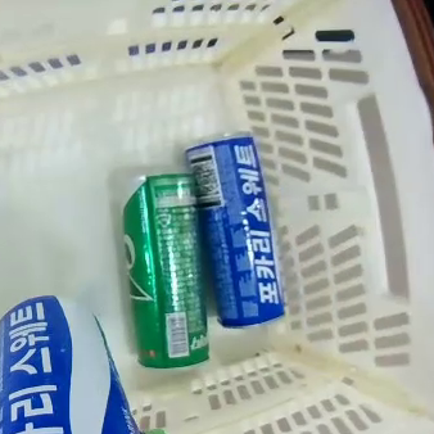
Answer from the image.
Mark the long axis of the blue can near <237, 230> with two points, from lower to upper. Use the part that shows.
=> <252, 325> and <217, 137>
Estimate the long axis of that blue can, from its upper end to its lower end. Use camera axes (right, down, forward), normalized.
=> [0.19, 0.98, 0.03]
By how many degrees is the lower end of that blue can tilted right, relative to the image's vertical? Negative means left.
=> 11
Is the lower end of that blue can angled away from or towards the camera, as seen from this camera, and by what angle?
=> 4 deg away
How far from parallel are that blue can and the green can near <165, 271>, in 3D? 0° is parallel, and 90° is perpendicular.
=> 6 deg
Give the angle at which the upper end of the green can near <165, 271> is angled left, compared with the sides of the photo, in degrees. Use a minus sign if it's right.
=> 5
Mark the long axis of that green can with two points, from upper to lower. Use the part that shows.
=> <154, 175> and <172, 367>
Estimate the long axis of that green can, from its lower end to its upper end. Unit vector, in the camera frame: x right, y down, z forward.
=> [-0.09, -1.00, -0.02]
